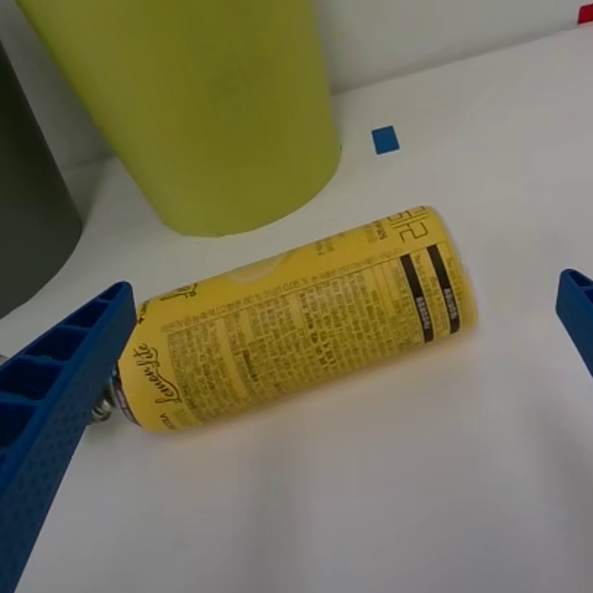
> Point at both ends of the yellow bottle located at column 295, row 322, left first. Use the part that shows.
column 112, row 395 and column 459, row 255
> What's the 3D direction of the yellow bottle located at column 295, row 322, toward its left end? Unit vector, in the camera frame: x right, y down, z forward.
[-0.93, 0.35, 0.09]
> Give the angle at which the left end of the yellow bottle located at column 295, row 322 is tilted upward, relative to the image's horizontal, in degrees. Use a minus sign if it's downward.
-22
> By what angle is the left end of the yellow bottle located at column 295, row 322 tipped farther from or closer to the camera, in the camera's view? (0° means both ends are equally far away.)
farther by 6°
